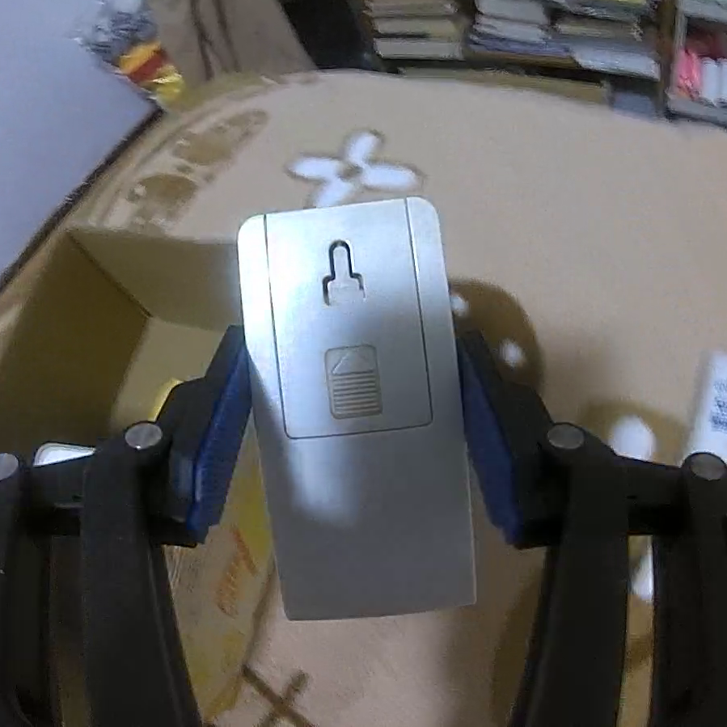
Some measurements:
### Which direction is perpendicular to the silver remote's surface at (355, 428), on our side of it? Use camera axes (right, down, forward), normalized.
x=-0.04, y=0.02, z=-1.00

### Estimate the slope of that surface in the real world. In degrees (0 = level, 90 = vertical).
29°

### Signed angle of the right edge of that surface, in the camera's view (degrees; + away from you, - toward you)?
-3

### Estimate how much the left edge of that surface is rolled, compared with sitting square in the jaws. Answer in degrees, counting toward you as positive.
-4

